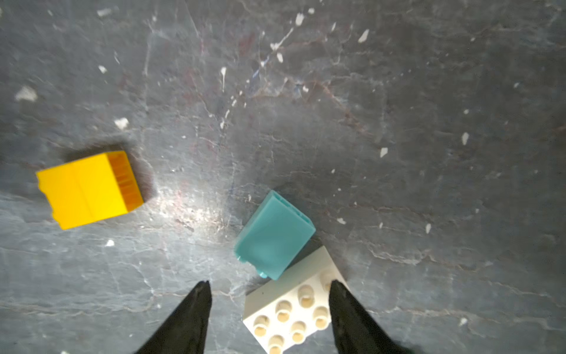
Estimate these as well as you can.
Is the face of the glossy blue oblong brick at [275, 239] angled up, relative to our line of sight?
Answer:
no
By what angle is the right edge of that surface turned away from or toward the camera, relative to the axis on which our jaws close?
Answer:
away by 1°
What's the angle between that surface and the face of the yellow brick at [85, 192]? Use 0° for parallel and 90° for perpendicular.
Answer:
1°
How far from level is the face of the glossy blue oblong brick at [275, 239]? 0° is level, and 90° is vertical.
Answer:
2°
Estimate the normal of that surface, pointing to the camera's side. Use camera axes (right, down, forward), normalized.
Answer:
(0.07, 0.17, -0.98)
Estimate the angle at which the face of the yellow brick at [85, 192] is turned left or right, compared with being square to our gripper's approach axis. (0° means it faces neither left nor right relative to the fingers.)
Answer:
right by 2°
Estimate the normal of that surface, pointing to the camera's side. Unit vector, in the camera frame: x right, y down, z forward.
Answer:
(0.08, 0.16, -0.98)
